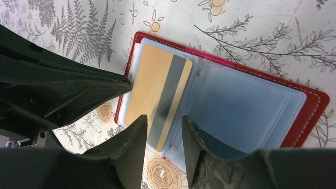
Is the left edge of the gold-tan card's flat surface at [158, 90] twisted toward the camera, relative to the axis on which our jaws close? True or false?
false
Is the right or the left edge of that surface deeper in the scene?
left
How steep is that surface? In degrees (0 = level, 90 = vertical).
2 degrees
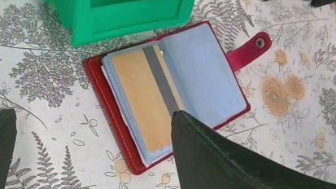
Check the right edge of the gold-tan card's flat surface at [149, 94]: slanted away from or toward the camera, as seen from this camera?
away
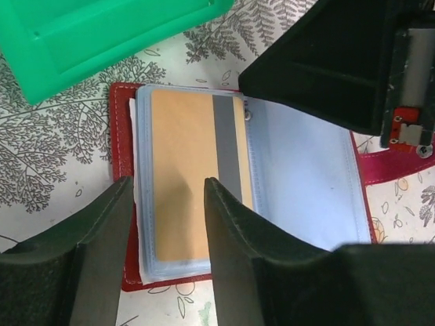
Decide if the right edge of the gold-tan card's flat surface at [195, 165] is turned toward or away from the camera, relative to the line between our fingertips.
away
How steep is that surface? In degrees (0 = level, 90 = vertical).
3 degrees
